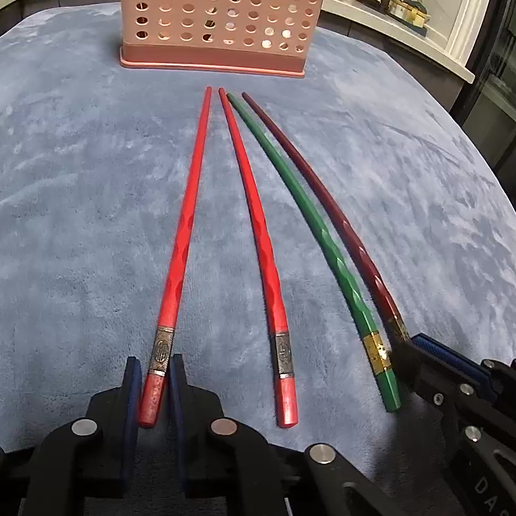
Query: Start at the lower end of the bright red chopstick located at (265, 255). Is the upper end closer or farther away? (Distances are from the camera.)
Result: farther away
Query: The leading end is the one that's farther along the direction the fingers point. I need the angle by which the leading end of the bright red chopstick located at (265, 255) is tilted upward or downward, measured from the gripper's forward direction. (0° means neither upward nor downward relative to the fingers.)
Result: 47 degrees upward
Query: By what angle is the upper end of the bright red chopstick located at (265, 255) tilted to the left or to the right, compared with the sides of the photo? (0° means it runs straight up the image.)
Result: 11 degrees to the left
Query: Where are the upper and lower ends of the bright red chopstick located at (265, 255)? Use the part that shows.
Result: (220, 88) and (288, 427)
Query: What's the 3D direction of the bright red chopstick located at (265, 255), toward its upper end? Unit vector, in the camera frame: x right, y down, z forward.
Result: x=-0.16, y=-0.85, z=0.51
